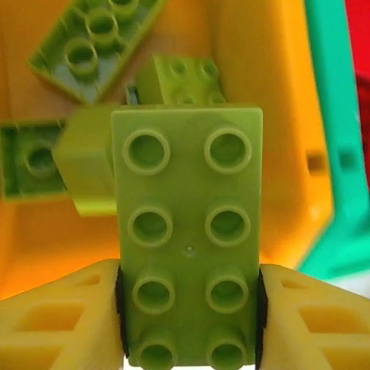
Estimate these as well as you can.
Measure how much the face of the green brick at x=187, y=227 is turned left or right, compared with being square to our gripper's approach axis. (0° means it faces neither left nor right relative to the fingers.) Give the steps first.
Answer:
Normal (right, down, forward): (-0.02, 0.27, -0.96)
Fingers: (0.02, -0.53, 0.85)
Result: 0 deg
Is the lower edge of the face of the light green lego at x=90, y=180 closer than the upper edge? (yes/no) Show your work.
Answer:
Normal (right, down, forward): (-0.09, 0.65, -0.75)
Result: no
